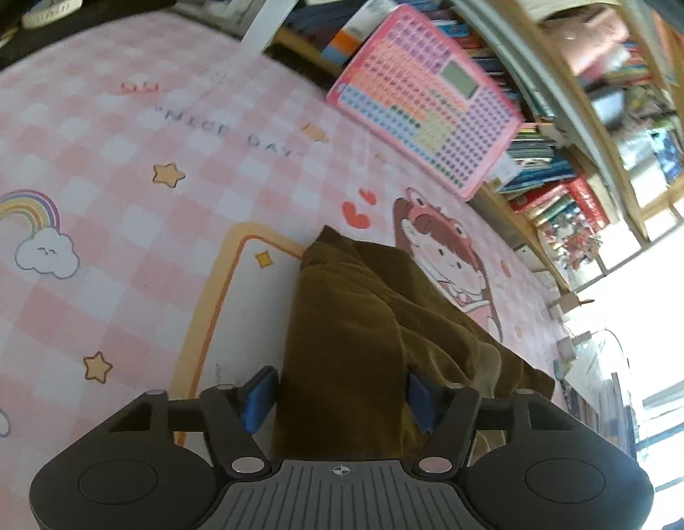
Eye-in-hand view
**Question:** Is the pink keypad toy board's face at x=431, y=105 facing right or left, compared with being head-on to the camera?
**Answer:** Right.

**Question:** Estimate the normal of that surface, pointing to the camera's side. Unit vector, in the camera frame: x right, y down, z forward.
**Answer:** (0.21, 0.47, -0.86)

